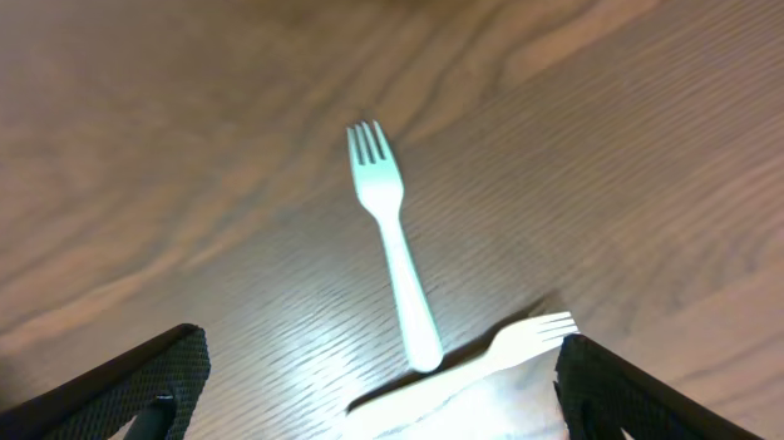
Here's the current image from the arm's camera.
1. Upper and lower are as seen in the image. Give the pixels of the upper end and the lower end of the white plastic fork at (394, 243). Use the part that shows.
(361, 122) and (429, 371)
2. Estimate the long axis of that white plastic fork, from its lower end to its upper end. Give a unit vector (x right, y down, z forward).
(-0.25, -0.94, -0.24)
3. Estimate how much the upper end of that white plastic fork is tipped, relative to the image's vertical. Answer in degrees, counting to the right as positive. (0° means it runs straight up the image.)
-15
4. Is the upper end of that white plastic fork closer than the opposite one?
Yep
